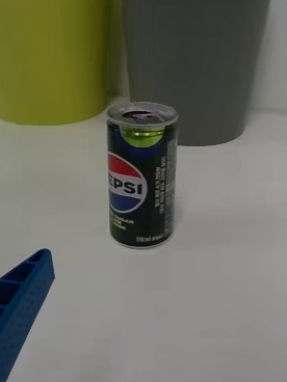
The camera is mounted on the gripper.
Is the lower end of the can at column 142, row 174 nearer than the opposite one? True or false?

false

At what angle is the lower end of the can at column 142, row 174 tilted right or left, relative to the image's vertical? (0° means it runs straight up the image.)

1 degree right

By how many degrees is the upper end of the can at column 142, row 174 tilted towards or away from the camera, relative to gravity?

1 degree away

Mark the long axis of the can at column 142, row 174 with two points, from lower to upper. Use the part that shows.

column 143, row 247 and column 140, row 102

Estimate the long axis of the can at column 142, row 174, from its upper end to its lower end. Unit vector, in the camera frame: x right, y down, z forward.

[0.02, 0.88, 0.48]

